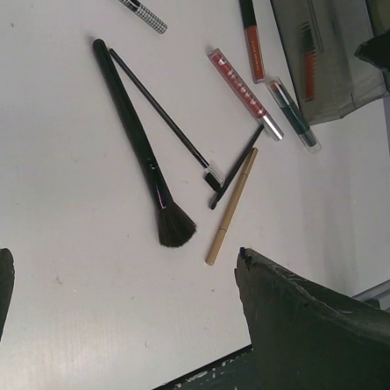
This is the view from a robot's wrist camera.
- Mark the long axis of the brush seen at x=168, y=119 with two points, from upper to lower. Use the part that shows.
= x=109, y=49 and x=223, y=187
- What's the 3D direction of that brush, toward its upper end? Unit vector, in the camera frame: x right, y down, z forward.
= (-0.57, -0.65, -0.50)
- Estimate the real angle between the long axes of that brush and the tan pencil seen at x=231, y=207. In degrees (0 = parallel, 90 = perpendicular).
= 85 deg.
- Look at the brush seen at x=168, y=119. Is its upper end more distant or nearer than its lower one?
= Nearer.
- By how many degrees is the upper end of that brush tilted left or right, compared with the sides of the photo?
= 40 deg left.
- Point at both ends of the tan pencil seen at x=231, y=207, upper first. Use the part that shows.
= x=254, y=148 and x=209, y=264
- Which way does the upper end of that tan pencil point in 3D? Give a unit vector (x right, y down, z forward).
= (0.35, -0.80, 0.48)
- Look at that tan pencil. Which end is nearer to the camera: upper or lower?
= Lower.
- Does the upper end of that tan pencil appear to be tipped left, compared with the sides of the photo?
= No.
